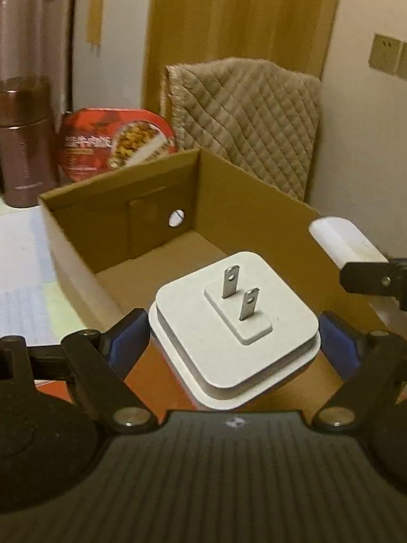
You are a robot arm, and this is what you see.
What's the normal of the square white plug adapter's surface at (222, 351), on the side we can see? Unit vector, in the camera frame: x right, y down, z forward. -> x=0.01, y=-0.61, z=-0.79
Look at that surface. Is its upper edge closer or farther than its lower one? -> farther
